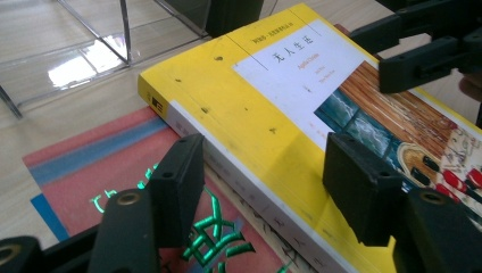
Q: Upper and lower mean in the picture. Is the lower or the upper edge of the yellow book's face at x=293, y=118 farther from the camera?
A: The upper edge
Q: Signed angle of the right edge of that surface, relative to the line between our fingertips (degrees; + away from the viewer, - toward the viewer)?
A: 16
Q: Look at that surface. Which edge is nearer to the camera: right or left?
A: The left edge
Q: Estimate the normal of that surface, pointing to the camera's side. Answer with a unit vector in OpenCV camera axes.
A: [0.28, -0.52, -0.81]
